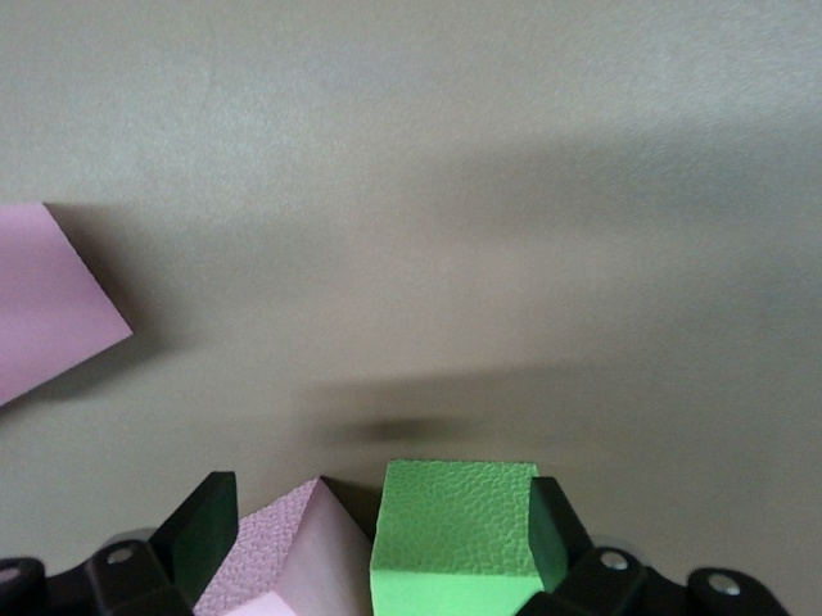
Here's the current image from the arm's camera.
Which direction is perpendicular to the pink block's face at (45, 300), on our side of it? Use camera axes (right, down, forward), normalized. [0.88, -0.42, -0.21]
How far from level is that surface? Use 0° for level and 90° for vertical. 88°
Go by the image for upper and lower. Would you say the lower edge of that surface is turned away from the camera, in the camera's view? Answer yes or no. no
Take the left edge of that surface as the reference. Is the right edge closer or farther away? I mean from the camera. farther away
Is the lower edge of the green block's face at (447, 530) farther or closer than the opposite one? closer
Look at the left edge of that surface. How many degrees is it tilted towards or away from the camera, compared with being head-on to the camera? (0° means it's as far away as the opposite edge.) 3° away
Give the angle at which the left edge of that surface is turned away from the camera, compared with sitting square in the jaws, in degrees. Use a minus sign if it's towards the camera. 3
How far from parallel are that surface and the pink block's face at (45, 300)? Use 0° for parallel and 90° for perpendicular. 67°
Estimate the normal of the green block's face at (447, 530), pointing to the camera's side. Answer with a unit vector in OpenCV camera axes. [-0.07, -0.96, -0.28]
